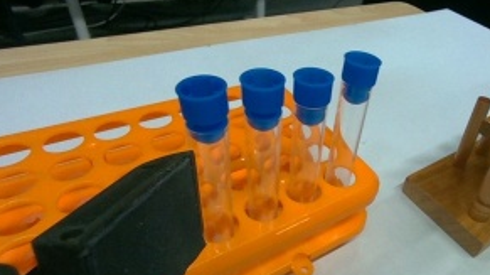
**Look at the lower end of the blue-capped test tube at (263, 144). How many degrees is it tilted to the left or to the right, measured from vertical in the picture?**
0°

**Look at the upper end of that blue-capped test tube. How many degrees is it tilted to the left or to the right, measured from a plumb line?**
0°

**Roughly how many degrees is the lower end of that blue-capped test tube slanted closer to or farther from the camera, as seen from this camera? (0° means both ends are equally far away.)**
farther from the camera by 44°

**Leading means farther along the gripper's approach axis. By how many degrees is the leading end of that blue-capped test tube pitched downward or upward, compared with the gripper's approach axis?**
downward by 66°

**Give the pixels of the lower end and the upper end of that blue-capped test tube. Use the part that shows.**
(263, 220) and (264, 68)

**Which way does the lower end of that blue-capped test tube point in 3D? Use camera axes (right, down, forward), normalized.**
x=0.02, y=0.76, z=0.65

